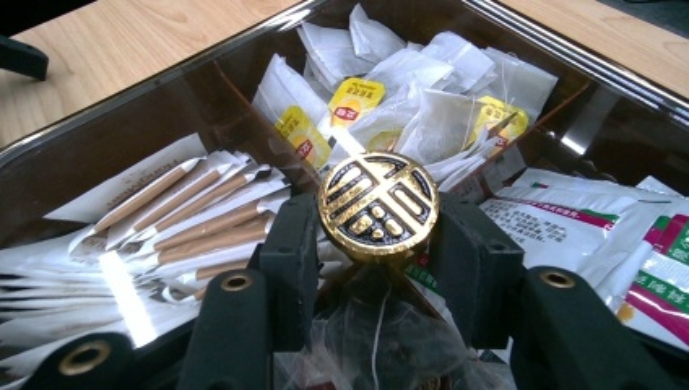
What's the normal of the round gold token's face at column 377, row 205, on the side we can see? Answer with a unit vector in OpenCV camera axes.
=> [-0.11, -0.41, -0.91]
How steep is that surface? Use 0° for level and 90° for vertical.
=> 11°
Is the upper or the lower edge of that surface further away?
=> upper
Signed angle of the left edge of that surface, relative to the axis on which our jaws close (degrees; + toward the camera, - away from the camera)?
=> -7
